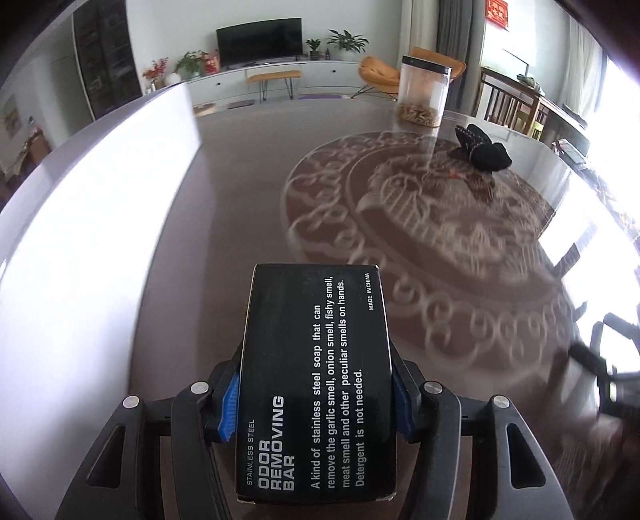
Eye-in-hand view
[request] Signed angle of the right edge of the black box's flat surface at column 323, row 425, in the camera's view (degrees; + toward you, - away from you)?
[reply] -1
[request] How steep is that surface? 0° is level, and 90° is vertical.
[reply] 8°.
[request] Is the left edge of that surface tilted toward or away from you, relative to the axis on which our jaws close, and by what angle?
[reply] Away by 2°.
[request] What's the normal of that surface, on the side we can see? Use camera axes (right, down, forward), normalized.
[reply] [0.00, -0.72, -0.69]
